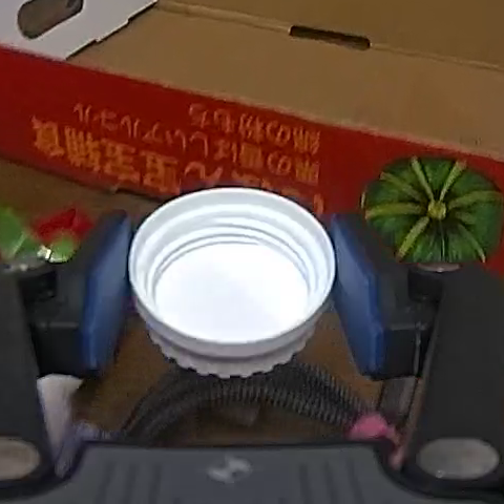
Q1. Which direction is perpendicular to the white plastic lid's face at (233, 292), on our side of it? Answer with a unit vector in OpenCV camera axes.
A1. x=-0.01, y=-0.59, z=-0.80

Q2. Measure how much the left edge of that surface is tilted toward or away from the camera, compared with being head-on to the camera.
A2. away by 2°

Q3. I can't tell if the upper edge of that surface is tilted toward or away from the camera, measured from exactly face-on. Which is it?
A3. away

